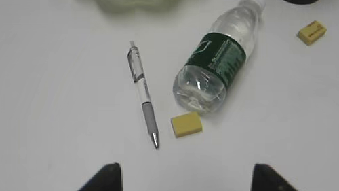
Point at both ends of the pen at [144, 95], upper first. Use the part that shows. [129, 41] and [158, 148]
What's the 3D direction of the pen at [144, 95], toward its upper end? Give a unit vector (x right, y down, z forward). x=-0.26, y=-0.83, z=0.48
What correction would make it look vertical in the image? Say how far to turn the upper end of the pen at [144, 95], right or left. turn it right by 15°
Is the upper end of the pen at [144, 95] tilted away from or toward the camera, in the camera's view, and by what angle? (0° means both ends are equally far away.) away from the camera by 31°
